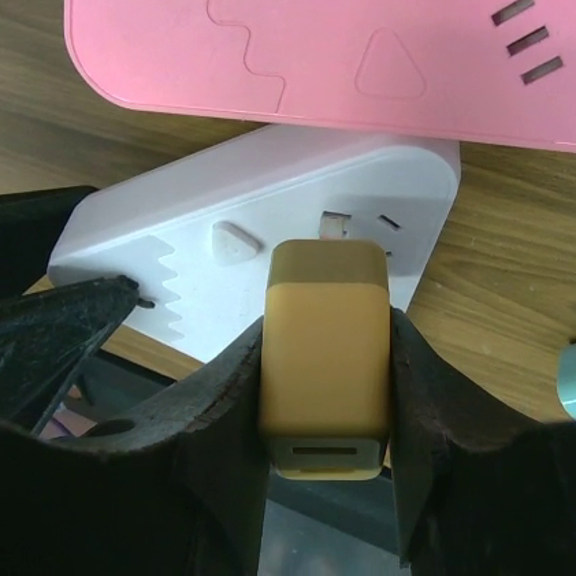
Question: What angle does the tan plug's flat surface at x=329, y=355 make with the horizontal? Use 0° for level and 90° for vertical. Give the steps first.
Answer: Normal (right, down, forward): (-0.06, -0.44, -0.89)
Up: (-0.42, 0.69, -0.59)
Result: 76 degrees.

